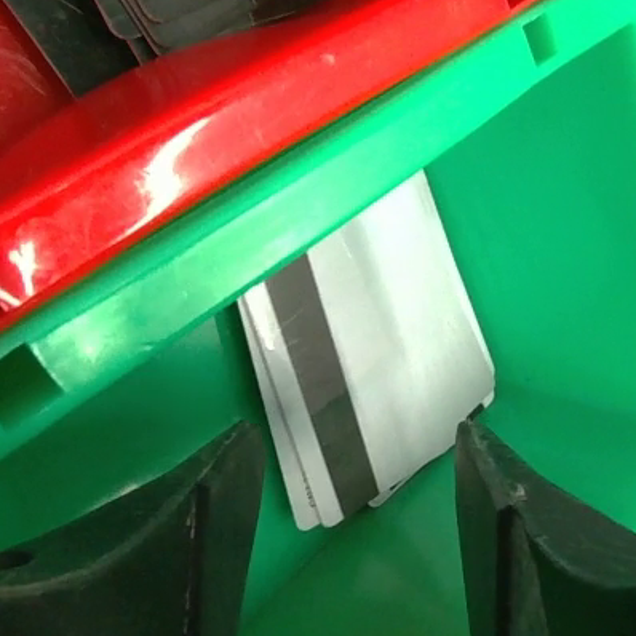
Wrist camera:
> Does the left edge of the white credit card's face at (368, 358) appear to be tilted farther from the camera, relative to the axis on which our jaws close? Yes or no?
No
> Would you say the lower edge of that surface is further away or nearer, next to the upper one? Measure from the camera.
Further away
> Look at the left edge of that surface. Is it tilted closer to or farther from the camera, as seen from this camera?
Closer
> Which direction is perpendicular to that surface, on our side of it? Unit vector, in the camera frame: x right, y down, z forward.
(0.52, 0.12, -0.84)
